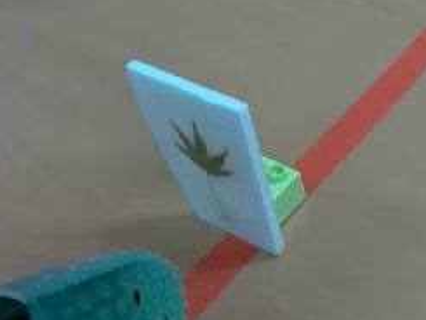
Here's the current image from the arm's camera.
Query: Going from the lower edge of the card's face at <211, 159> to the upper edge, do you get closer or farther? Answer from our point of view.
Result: closer
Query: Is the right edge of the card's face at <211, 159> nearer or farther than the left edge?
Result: nearer
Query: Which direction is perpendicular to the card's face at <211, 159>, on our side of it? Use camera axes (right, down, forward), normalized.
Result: (-0.61, 0.64, -0.46)
